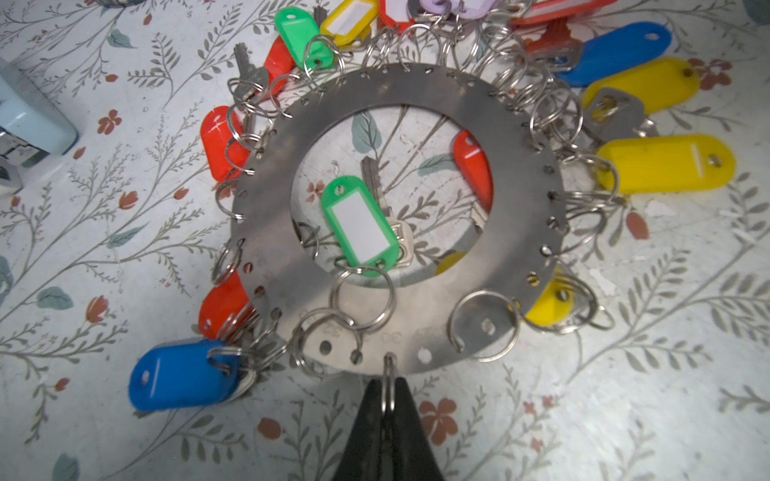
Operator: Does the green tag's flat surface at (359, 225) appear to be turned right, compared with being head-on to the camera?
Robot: No.
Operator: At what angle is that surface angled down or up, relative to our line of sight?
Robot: Up by 25 degrees.
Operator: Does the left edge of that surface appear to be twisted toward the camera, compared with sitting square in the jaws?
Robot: No.
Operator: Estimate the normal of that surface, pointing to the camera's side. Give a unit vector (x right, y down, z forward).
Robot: [-0.16, -0.36, -0.92]
